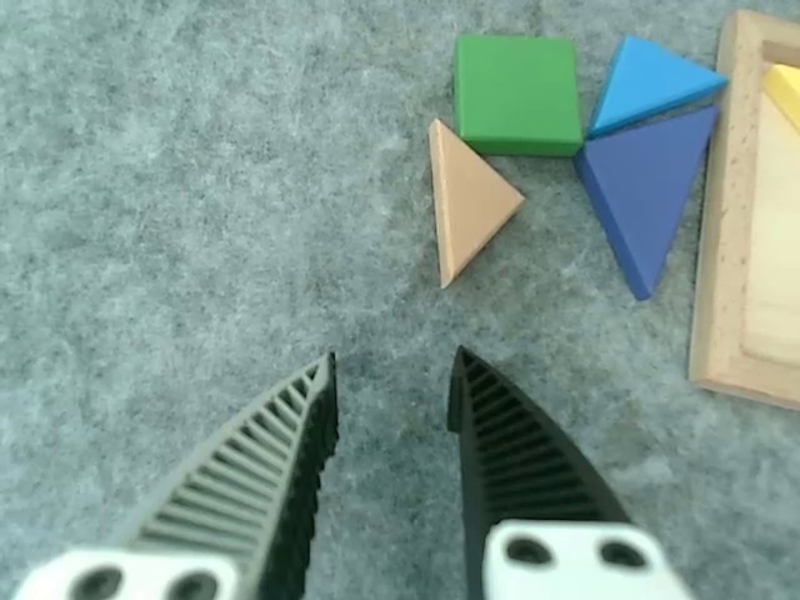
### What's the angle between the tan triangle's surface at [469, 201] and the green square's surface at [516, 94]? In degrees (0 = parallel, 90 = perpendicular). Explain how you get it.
Normal (right, down, forward): x=0.15, y=-0.23, z=-0.96
Other normal: x=0.07, y=-0.24, z=-0.97
Result: 5°.

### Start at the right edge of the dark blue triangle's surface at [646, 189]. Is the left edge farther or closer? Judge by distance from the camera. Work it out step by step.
Normal (right, down, forward): x=0.08, y=-0.24, z=-0.97
Result: Closer.

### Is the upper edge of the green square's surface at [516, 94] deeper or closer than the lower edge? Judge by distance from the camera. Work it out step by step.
Normal (right, down, forward): x=0.07, y=-0.24, z=-0.97
Result: Deeper.

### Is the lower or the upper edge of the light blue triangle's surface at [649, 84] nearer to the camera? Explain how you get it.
Normal (right, down, forward): x=0.09, y=-0.21, z=-0.97
Result: Lower.

